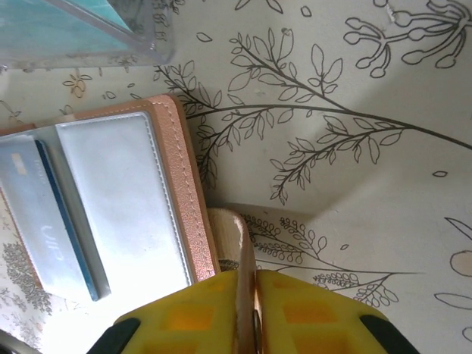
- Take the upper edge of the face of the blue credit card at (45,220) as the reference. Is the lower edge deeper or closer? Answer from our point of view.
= Deeper
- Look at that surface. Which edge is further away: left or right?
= Left
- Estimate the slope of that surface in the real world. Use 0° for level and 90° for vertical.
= 1 degree
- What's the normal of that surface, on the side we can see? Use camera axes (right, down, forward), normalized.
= x=-0.49, y=0.34, z=-0.80
